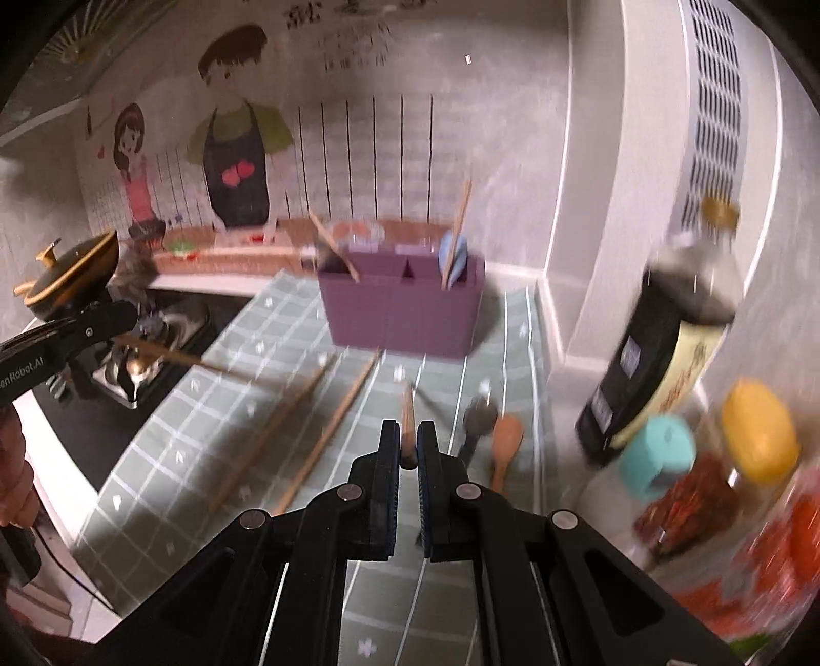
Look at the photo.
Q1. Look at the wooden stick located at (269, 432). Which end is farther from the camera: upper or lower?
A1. the upper end

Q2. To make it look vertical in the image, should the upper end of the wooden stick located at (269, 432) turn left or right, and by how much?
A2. turn it 39 degrees left

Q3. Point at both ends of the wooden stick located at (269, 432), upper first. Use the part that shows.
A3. (334, 354) and (208, 511)

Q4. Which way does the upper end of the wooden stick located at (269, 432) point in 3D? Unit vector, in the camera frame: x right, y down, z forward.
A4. (0.40, -0.57, 0.72)

